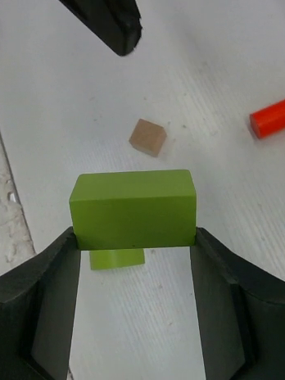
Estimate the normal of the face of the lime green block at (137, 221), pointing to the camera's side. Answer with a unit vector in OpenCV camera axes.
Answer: (0.02, 0.44, -0.90)
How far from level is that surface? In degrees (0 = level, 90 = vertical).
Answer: 38 degrees
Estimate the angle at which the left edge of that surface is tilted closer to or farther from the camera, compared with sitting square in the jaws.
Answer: Closer to the camera by 1 degree
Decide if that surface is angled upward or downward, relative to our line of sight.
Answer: Downward
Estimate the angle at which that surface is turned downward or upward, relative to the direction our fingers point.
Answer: Upward by 24 degrees
